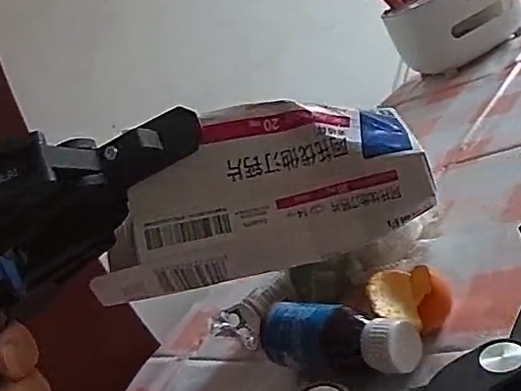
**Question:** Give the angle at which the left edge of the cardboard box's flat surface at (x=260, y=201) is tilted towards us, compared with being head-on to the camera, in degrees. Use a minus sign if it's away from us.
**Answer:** -20

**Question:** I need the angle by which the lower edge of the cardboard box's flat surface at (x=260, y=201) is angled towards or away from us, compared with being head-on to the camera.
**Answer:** towards by 1°

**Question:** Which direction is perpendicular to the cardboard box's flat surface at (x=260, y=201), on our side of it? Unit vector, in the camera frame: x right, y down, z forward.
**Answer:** x=-0.33, y=-0.03, z=-0.94

